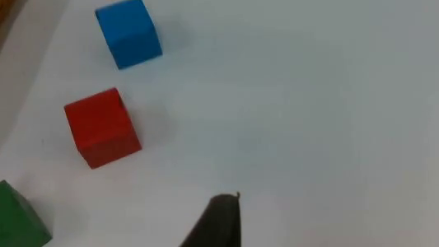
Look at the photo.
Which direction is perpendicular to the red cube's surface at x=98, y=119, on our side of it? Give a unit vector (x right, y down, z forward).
[-0.07, -0.46, -0.88]
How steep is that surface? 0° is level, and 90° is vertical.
1°
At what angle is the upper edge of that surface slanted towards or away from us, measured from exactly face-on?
away by 29°
